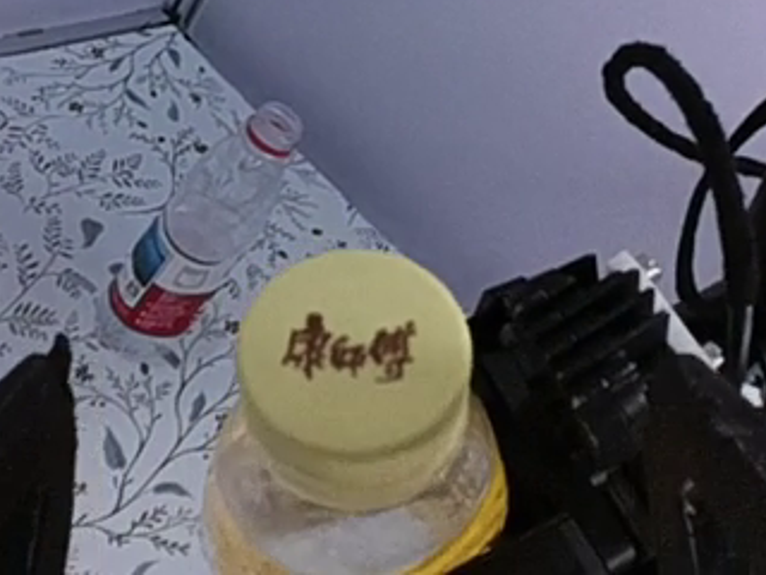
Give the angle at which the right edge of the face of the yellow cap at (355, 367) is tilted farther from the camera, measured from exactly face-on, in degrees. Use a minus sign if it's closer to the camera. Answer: -5
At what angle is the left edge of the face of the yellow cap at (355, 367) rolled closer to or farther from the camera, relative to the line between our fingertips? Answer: Farther by 4 deg
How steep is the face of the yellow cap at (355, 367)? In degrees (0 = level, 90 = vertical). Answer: 39 deg
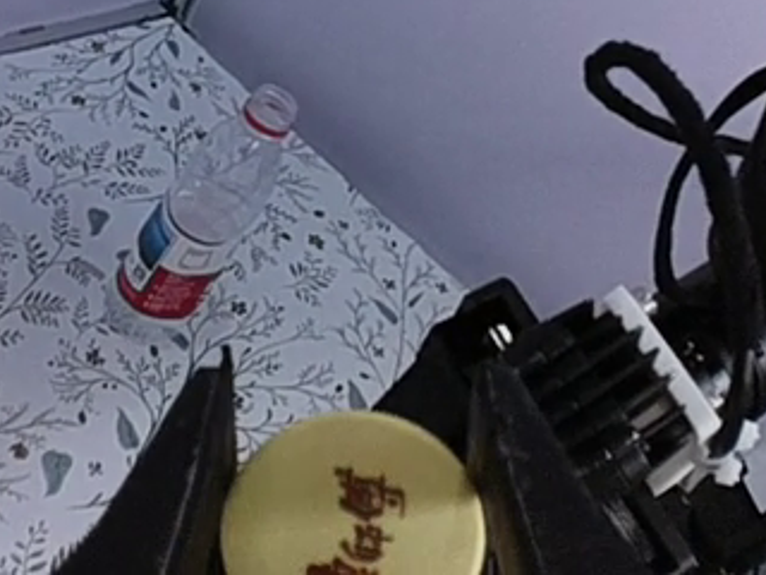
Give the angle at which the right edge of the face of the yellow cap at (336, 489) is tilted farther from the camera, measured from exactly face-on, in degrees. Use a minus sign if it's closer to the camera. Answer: -2
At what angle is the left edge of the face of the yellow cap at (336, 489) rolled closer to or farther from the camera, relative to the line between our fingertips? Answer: Farther by 1 deg
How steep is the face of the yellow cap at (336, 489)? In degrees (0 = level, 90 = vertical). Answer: 31 deg
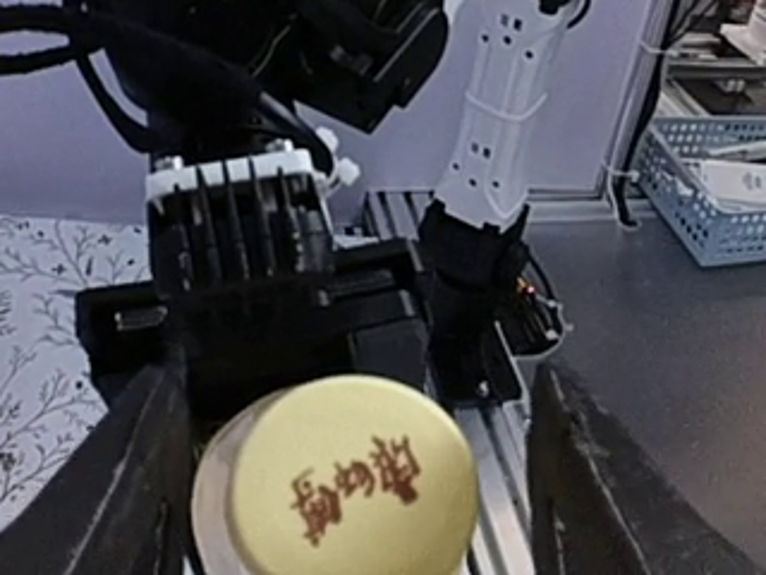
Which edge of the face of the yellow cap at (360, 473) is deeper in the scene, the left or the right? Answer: Right
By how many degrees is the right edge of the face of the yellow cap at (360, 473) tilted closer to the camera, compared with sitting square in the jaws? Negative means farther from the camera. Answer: -14
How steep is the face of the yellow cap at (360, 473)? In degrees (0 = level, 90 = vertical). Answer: 22 deg
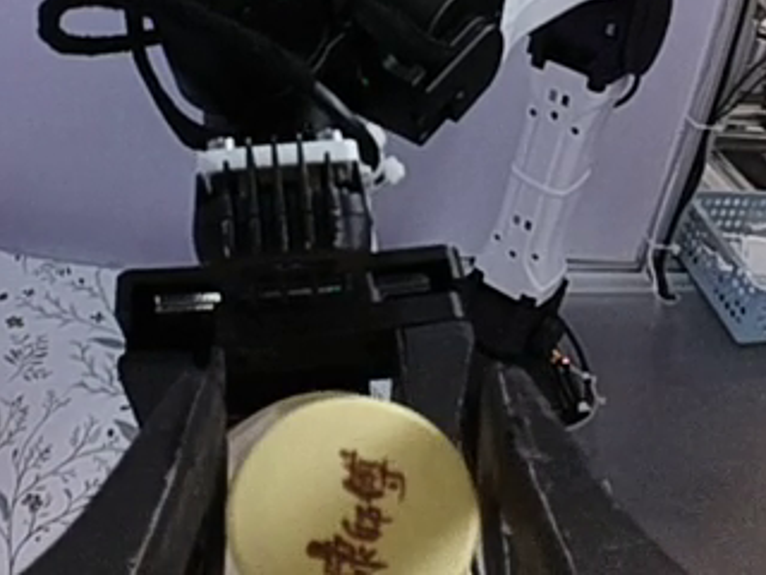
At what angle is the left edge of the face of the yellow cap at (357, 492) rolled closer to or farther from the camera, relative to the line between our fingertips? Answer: Closer by 5 deg
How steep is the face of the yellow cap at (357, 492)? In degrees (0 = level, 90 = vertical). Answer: 32 deg
